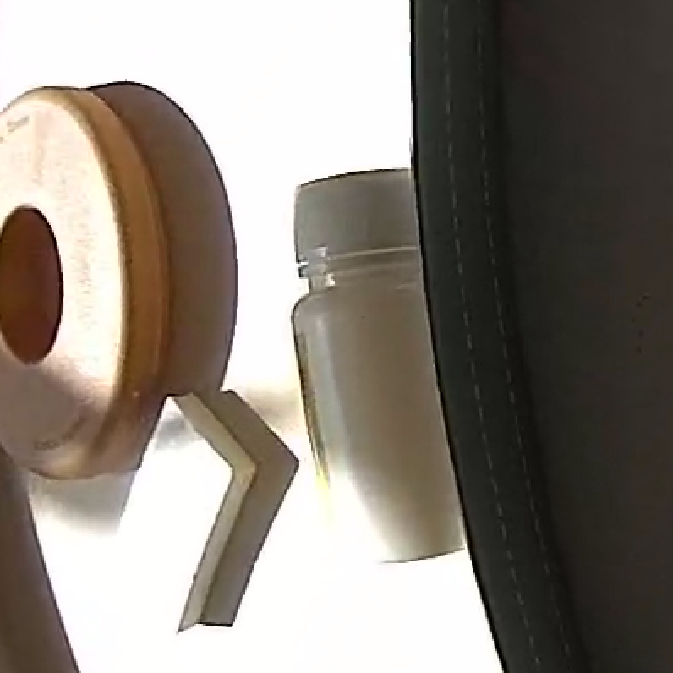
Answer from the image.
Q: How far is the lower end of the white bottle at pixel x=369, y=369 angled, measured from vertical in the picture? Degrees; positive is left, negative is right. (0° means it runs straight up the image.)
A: -8
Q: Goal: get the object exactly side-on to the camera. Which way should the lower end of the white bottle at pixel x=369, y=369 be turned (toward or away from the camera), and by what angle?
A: turn it 1° away from the camera
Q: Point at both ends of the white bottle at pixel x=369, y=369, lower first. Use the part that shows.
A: x=406, y=562 and x=350, y=172
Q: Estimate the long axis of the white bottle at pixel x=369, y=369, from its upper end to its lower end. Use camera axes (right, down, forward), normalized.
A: x=0.12, y=0.99, z=-0.05
